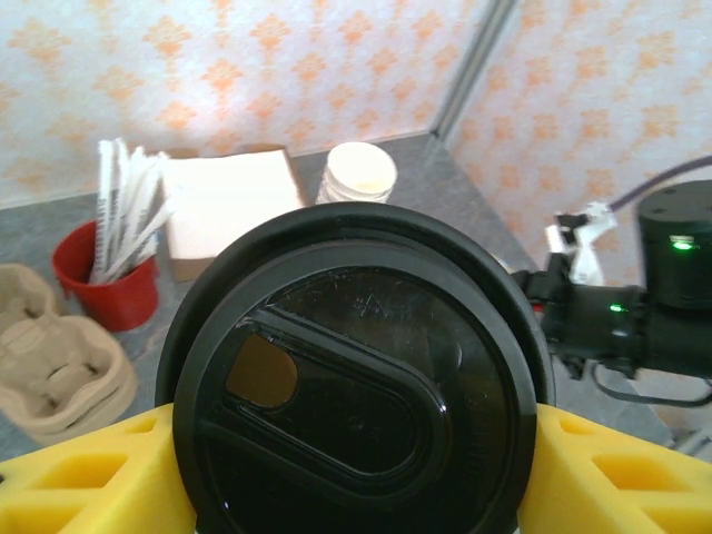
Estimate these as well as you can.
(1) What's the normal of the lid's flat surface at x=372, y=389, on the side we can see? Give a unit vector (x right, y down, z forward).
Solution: (0.04, 0.01, -1.00)
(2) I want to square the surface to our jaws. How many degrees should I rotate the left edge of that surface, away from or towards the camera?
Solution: turn it 3° away from the camera
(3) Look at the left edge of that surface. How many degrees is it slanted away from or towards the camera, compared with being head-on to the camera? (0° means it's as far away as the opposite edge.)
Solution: 5° towards
